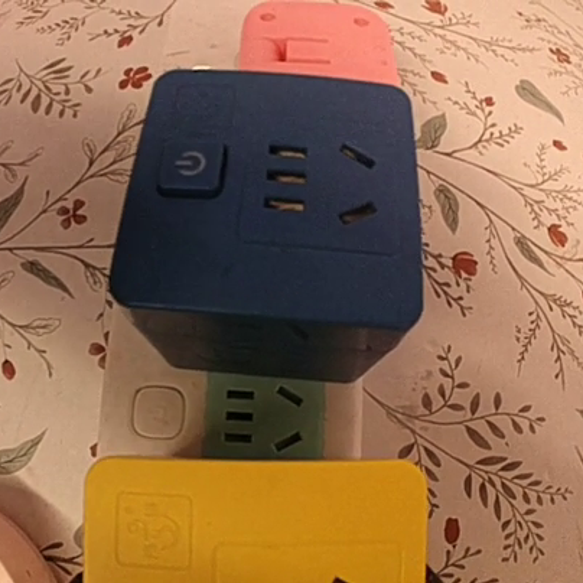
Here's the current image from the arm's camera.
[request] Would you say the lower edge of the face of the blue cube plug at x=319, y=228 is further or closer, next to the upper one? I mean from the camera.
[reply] closer
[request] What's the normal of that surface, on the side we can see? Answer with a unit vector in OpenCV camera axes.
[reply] (0.06, -0.33, -0.94)
